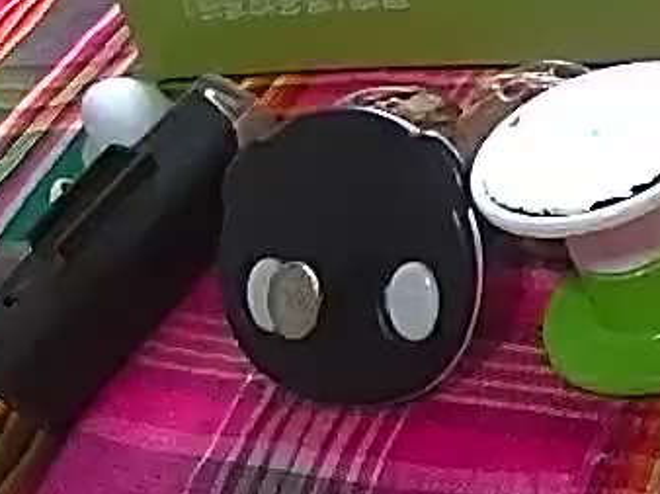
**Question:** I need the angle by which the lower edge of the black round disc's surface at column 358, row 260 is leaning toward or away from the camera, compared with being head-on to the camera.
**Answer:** 5° away

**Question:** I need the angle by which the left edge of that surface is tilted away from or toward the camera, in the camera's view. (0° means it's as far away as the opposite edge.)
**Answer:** 35° away

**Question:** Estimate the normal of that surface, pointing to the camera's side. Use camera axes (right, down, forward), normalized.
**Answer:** x=-0.59, y=0.06, z=-0.80

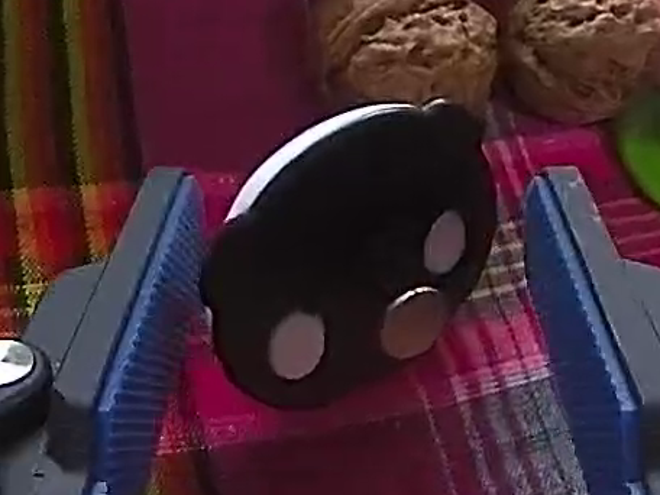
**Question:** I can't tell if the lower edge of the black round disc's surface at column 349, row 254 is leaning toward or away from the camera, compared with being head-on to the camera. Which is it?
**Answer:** away

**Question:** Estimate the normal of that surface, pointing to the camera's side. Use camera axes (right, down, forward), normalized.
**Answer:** x=0.48, y=0.40, z=-0.78

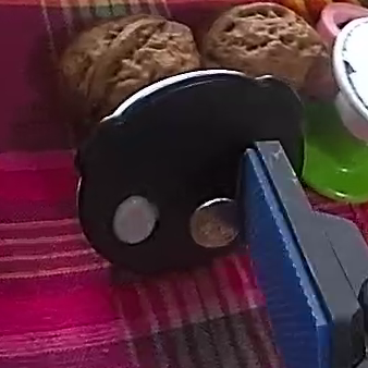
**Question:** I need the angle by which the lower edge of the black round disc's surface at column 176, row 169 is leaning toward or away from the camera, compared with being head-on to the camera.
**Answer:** 28° away

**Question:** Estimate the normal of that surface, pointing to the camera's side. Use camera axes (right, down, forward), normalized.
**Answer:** x=0.43, y=0.44, z=-0.79

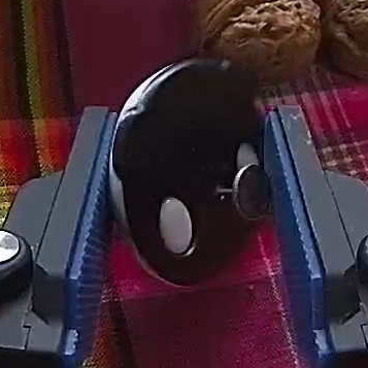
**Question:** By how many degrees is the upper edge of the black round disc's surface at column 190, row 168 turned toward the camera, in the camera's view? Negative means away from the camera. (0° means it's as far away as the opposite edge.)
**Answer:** 3

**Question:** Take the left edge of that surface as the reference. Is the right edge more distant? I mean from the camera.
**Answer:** yes

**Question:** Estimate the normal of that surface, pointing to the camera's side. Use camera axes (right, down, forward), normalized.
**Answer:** x=0.44, y=0.07, z=-0.90

